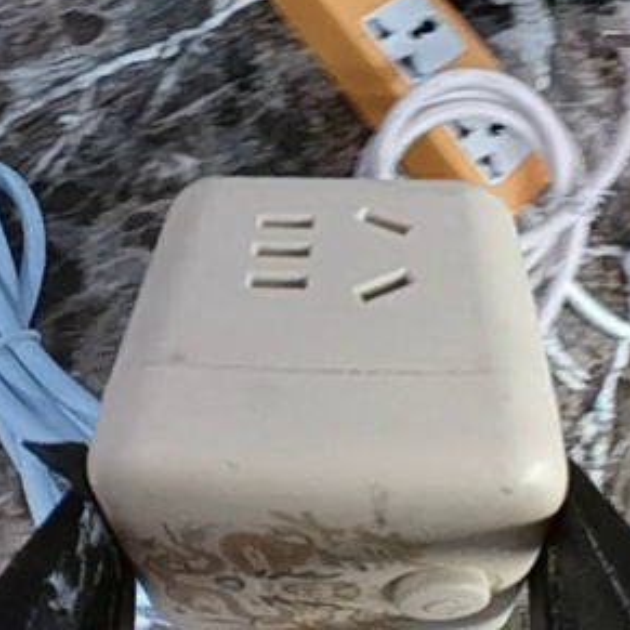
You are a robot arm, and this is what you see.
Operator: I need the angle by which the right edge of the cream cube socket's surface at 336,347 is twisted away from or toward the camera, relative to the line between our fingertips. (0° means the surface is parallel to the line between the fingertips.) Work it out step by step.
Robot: Normal (right, down, forward): [-0.02, -0.69, -0.72]
Line between the fingertips: [1.00, -0.01, -0.03]
Result: 1 deg away from the camera.
